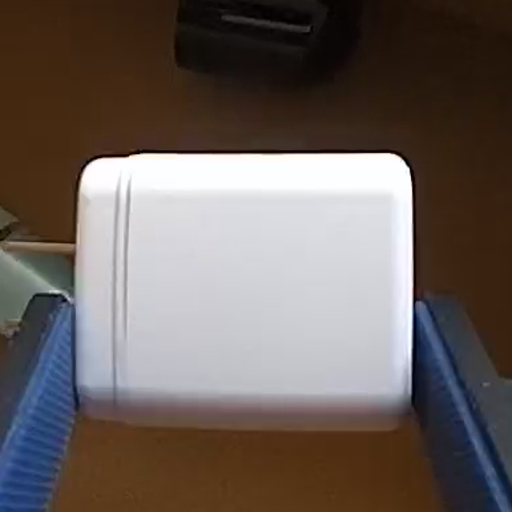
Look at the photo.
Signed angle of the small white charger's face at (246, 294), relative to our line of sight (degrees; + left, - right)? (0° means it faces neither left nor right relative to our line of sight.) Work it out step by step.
Normal (right, down, forward): (-0.08, -0.12, -0.99)
Result: 5
